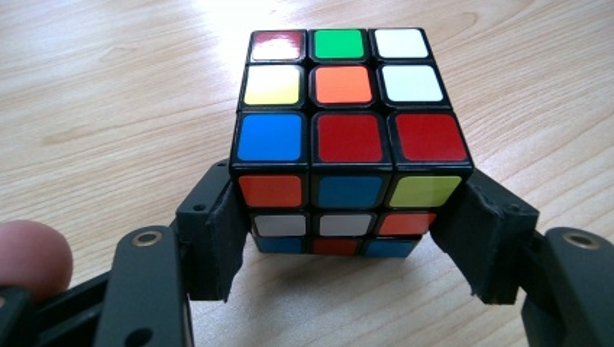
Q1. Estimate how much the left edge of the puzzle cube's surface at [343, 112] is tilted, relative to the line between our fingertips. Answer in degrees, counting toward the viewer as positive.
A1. -1

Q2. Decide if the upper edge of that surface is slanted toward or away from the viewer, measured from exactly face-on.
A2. Away.

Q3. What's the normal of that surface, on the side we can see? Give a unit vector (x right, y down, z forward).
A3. (-0.02, -0.52, -0.85)

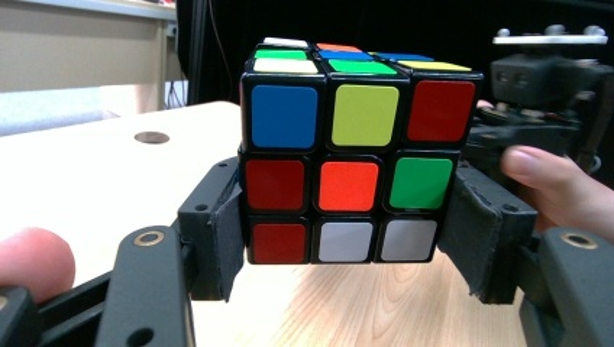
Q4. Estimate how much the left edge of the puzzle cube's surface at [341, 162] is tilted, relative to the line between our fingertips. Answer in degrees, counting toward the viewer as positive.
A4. 3

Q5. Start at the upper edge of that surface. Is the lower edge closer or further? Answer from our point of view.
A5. Further.

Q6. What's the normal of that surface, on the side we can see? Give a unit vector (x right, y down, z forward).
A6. (0.05, 0.42, -0.91)

